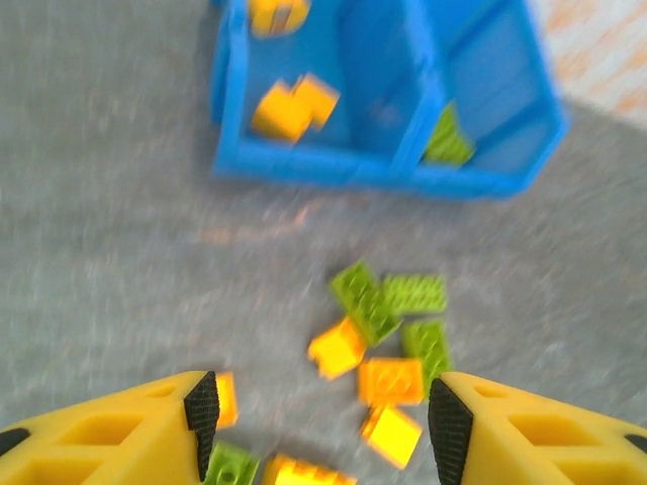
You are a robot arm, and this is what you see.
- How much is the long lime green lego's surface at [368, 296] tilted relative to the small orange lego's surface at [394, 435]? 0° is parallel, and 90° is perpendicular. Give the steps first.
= Normal (right, down, forward): x=0.35, y=-0.25, z=-0.90
Other normal: x=0.38, y=-0.28, z=-0.88
Result: 3 degrees
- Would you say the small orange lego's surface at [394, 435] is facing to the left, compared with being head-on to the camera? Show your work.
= Normal (right, down, forward): x=0.38, y=-0.28, z=-0.88
Result: No
